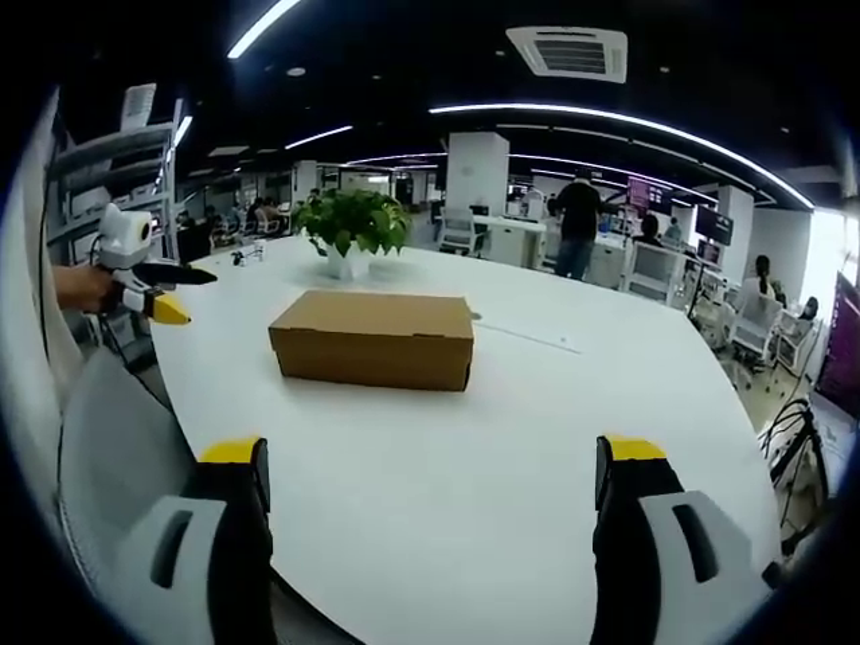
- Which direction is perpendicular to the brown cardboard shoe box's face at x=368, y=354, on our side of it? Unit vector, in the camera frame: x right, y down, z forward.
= [-0.03, 0.45, -0.89]
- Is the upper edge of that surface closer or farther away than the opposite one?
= Closer.
